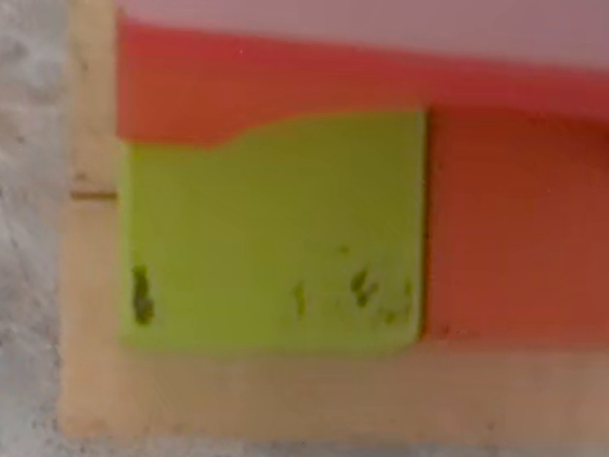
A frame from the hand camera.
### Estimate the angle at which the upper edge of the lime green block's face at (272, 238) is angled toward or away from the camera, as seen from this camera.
8° away

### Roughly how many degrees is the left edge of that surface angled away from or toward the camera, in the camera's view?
7° toward

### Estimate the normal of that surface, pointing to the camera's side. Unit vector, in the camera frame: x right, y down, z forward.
[0.15, -0.14, -0.98]

